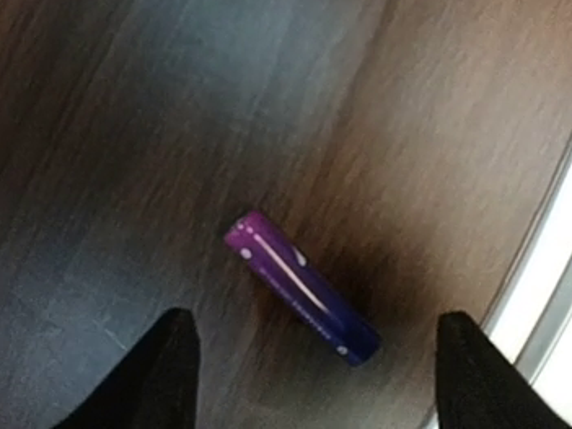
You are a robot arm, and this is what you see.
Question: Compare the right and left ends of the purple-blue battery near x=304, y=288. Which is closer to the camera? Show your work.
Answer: Ends: right x=372, y=354; left x=238, y=221
Axis, left to right (right, down, forward): (0.68, 0.72, 0.11)
Result: left

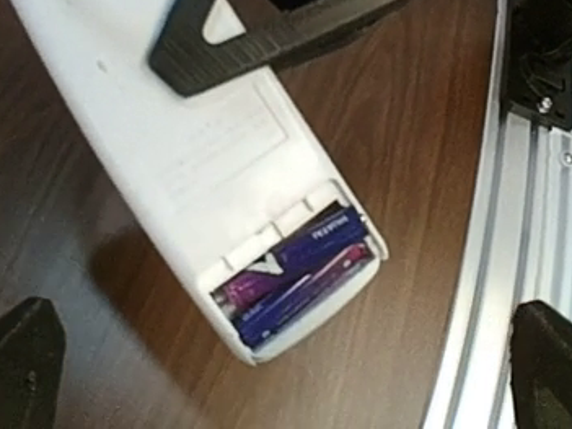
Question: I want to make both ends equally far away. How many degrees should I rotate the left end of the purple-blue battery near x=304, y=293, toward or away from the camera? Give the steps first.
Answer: Ends: left x=239, y=336; right x=368, y=247
Axis, right to left (right, down, forward): (-0.81, 0.53, -0.24)
Result: turn it 11° away from the camera

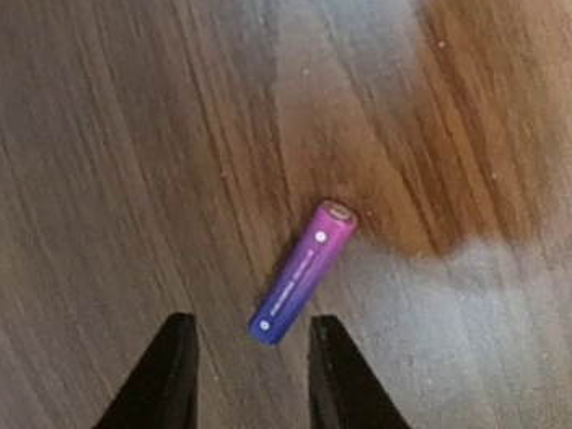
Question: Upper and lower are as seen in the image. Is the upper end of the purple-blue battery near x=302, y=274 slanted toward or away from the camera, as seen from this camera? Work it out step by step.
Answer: Ends: upper x=342, y=205; lower x=260, y=341
Axis, lower to upper (right, down, forward): (0.41, -0.78, -0.47)
Result: toward

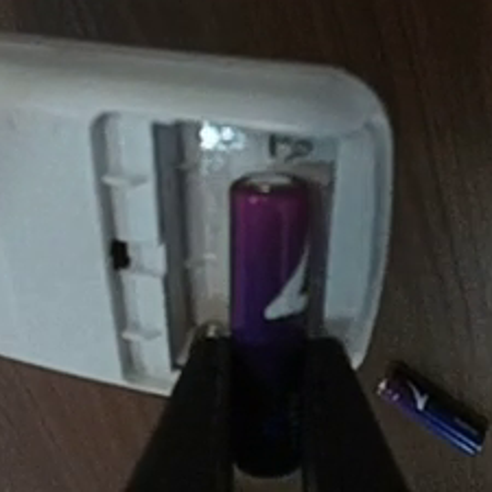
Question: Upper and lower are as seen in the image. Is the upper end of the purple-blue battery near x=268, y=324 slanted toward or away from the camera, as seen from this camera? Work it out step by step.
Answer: Ends: upper x=273, y=174; lower x=263, y=475
Axis, lower to upper (right, down, forward): (0.02, -0.89, -0.46)
Result: toward

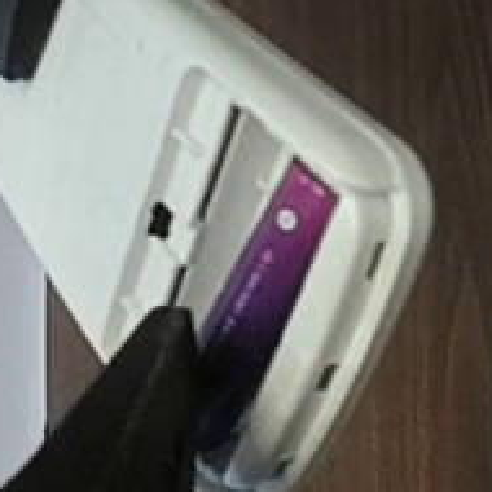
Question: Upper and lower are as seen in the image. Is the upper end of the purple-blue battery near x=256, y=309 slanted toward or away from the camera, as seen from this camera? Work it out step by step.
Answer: Ends: upper x=313, y=167; lower x=197, y=450
Axis, lower to upper (right, down, forward): (0.31, -0.82, -0.48)
Result: toward

